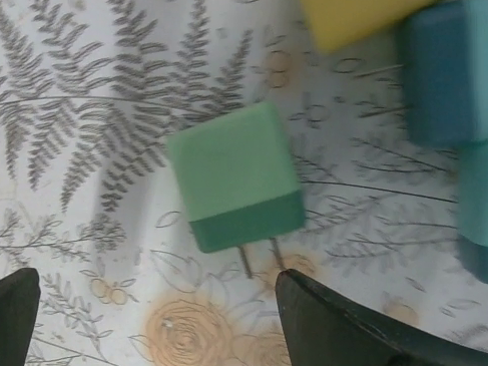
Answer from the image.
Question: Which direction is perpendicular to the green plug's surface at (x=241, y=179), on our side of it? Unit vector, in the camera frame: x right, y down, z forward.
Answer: [-0.12, 0.14, -0.98]

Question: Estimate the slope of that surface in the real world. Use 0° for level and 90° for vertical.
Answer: 1°

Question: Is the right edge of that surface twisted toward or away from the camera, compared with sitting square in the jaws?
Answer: Toward

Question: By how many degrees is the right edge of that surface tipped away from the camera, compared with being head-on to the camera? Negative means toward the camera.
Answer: -7

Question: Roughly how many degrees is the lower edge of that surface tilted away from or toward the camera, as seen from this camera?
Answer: Away by 8°

